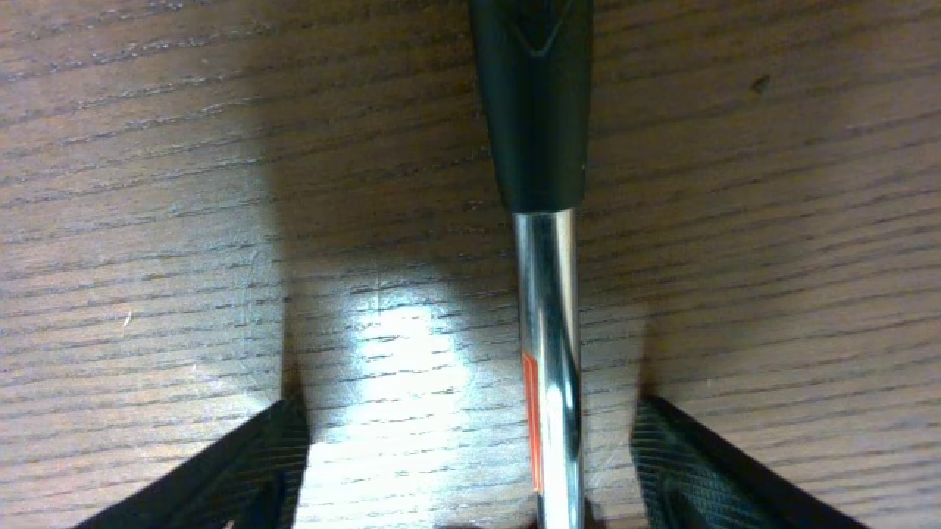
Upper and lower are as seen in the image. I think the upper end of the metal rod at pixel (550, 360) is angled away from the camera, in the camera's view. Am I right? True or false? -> false
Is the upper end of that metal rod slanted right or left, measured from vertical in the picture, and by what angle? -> left by 3 deg
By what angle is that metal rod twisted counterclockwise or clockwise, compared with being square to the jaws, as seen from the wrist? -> counterclockwise by 7 deg
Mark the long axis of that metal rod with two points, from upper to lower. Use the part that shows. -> (541, 211) and (560, 528)
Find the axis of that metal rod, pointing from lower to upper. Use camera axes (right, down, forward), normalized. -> (-0.12, -0.90, -0.42)
